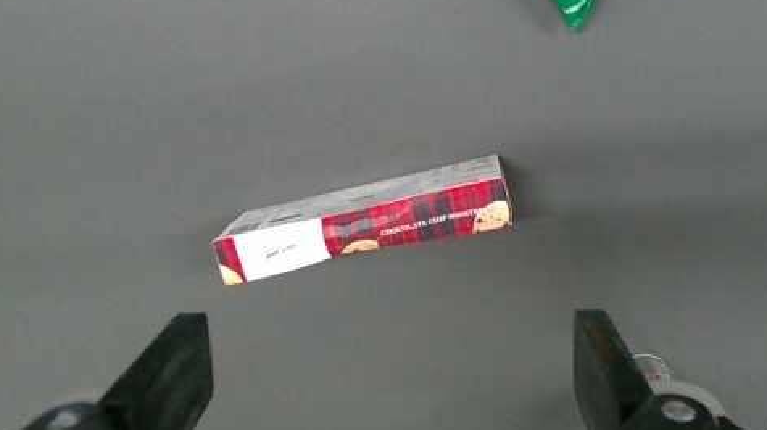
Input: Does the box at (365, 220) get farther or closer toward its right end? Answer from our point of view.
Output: closer
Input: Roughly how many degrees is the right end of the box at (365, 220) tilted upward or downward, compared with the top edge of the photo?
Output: 14 deg up
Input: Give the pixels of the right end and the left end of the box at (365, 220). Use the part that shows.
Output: (505, 185) and (216, 256)
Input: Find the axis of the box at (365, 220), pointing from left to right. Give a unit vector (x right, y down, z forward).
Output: (0.96, -0.23, -0.15)
